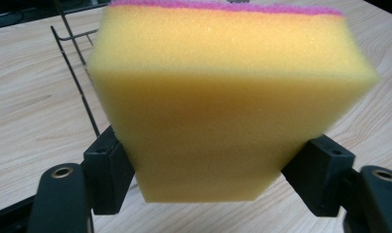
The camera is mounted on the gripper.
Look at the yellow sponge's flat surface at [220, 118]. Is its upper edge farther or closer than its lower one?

Closer

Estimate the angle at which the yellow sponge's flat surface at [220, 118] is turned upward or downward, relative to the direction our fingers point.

36 degrees down

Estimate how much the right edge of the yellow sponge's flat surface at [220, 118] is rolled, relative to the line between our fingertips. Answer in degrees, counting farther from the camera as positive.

1

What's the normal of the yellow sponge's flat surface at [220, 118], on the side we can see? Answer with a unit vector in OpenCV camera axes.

x=0.04, y=0.80, z=-0.59

